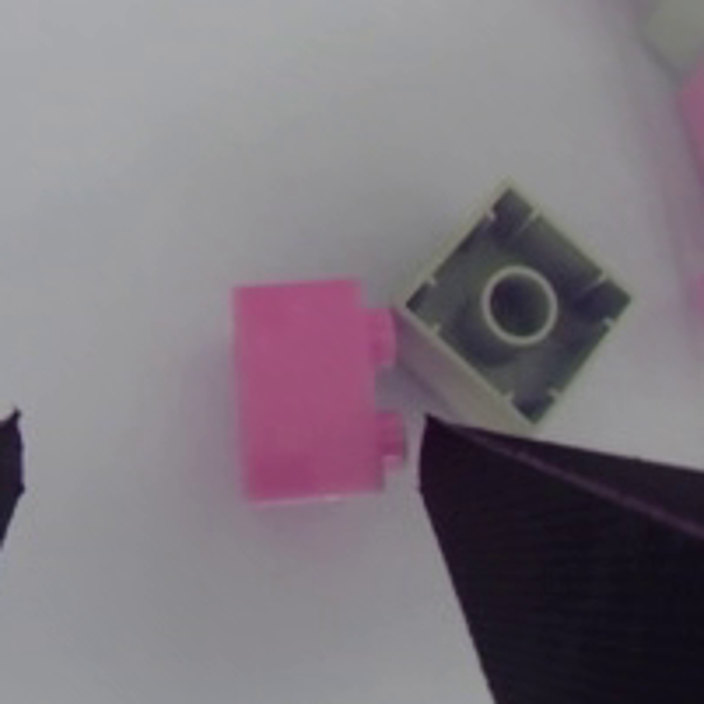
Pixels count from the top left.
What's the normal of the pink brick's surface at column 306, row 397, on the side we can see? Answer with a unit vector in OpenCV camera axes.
x=0.12, y=-0.19, z=-0.97
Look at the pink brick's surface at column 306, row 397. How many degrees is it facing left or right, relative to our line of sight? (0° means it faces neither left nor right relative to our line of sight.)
right by 4°
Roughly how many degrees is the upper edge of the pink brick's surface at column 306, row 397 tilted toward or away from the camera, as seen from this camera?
away from the camera by 8°
